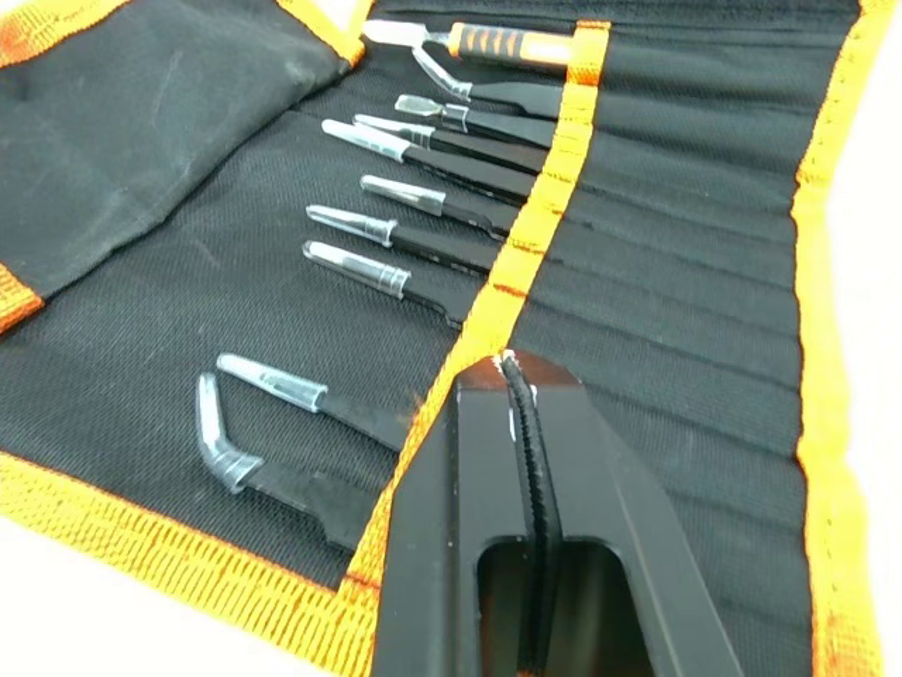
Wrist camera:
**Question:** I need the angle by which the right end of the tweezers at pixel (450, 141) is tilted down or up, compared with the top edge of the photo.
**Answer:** Down by 13 degrees.

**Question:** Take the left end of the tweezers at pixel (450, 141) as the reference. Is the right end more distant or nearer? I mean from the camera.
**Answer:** Nearer.

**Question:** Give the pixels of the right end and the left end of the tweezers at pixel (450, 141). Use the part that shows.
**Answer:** (544, 163) and (354, 118)

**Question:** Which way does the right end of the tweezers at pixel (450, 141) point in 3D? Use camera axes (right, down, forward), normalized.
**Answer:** x=0.94, y=0.29, z=-0.19

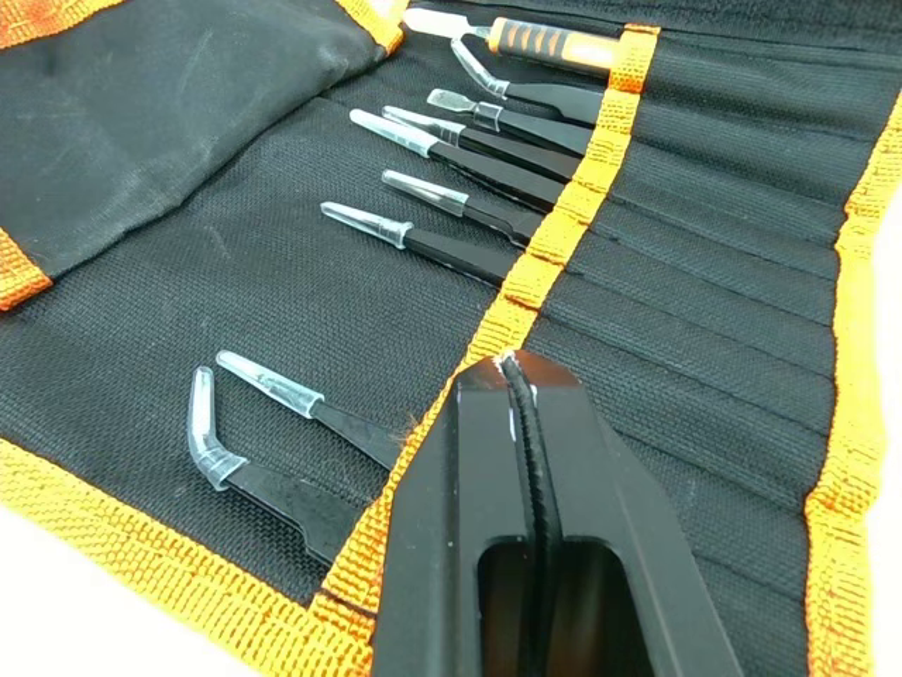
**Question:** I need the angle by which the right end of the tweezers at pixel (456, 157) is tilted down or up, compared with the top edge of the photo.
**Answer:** Down by 23 degrees.

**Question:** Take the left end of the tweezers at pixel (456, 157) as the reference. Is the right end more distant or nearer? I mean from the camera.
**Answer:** Nearer.

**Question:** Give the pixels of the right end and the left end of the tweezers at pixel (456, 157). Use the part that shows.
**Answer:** (557, 200) and (350, 113)

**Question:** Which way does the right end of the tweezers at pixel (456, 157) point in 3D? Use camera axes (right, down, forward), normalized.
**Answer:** x=0.85, y=0.45, z=-0.27

